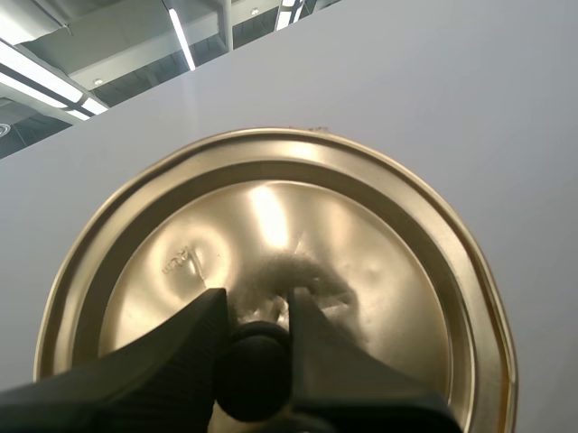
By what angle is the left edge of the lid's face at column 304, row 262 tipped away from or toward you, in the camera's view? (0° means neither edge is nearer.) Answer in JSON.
{"direction": "away", "degrees": 1}
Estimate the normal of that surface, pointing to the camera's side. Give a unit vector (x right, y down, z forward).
(-0.07, -0.08, -0.99)
